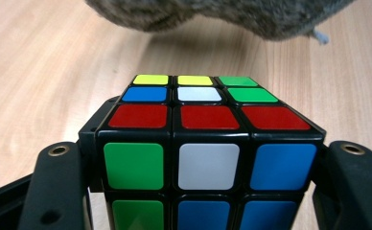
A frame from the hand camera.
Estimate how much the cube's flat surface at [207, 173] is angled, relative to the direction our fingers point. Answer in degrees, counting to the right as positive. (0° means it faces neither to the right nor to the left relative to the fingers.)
-1

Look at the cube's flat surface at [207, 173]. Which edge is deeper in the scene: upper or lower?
Lower

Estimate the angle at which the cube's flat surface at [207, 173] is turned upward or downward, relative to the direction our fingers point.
Down by 3°

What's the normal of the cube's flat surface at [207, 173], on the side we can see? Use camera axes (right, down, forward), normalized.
[0.03, 0.35, -0.93]

